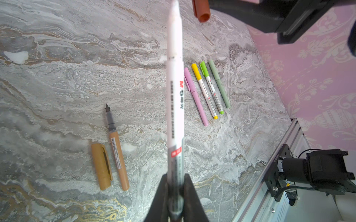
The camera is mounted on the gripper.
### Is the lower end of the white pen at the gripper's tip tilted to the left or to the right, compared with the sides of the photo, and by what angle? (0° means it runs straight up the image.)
0°

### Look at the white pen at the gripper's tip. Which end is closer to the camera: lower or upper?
upper

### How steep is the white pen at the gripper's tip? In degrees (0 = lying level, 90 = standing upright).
21°

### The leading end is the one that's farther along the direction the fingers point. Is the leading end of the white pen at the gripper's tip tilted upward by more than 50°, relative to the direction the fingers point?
yes

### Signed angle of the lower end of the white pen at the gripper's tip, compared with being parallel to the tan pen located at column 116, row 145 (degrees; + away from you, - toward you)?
14

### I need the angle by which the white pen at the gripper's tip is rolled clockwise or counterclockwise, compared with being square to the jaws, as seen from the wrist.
0°

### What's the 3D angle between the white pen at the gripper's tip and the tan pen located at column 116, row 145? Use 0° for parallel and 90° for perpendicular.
22°

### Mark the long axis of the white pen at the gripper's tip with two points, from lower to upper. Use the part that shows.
column 176, row 220 and column 174, row 0

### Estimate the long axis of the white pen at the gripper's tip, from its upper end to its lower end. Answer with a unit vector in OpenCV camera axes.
x=0.00, y=0.99, z=0.12

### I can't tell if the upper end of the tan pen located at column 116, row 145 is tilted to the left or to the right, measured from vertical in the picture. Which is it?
left

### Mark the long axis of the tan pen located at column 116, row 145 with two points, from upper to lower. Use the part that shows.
column 106, row 104 and column 126, row 190

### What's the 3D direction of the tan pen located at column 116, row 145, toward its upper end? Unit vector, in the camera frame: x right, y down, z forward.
x=-0.30, y=-0.95, z=0.11

